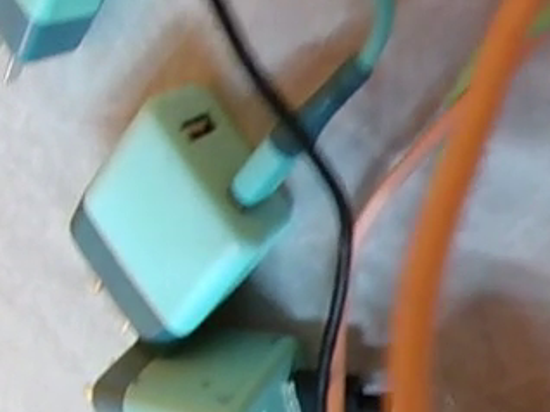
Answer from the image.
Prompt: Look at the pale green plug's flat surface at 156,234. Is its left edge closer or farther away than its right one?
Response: farther away

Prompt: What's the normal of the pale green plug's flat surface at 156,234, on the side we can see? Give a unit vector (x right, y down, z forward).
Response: [-0.44, 0.27, -0.86]

